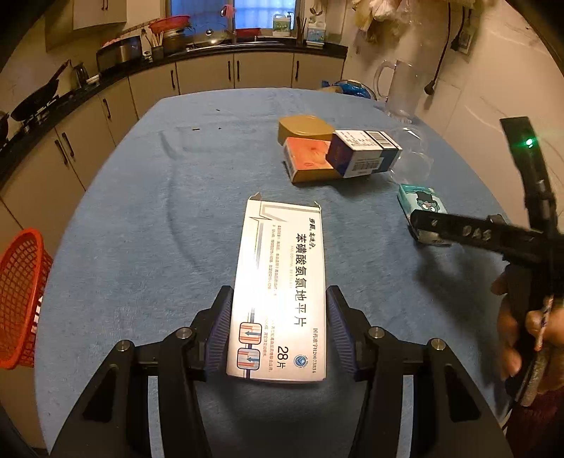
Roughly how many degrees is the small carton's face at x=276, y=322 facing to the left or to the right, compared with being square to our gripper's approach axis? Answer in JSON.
{"direction": "right", "degrees": 2}
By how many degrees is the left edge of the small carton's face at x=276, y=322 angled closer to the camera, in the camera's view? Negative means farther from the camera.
1
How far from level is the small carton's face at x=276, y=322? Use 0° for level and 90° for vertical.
7 degrees
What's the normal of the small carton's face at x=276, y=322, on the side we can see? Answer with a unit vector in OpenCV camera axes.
[0.05, -0.52, -0.85]
